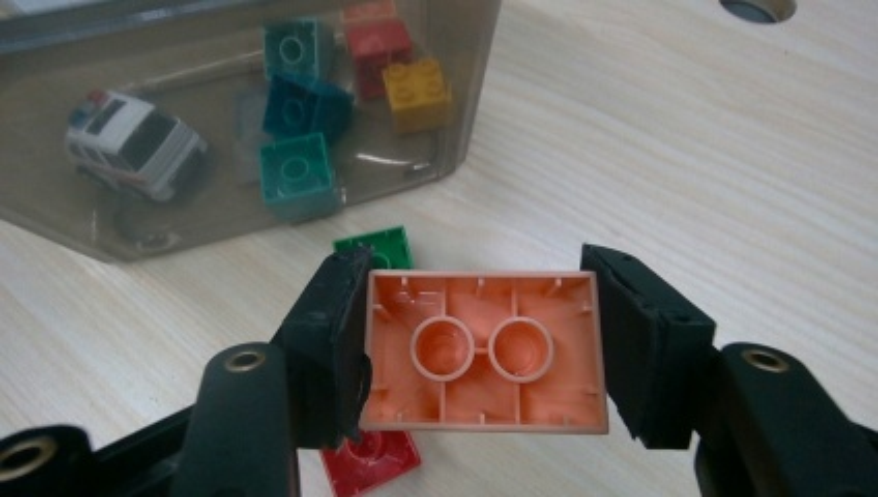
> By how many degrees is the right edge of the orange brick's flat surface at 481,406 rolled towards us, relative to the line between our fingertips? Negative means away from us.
6
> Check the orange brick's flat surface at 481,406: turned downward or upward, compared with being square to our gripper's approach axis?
up
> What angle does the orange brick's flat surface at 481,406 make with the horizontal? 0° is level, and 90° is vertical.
9°
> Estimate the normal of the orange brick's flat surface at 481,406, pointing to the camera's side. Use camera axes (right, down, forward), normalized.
x=-0.09, y=-0.32, z=-0.94
